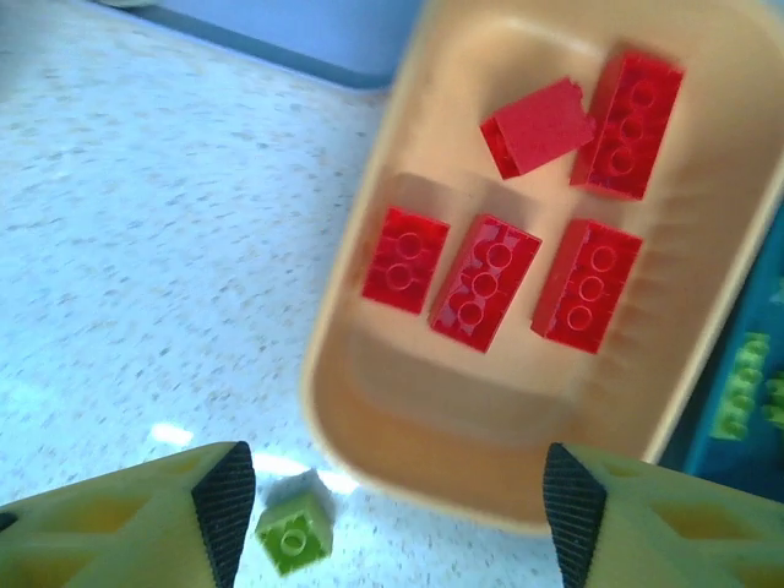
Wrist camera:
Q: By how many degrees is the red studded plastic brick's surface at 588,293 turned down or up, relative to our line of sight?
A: down by 8 degrees
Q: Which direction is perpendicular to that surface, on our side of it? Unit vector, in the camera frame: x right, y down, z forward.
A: (-0.03, 0.13, -0.99)
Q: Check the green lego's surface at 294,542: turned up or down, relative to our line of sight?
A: down
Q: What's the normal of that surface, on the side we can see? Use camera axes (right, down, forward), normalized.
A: (0.08, 0.08, -0.99)
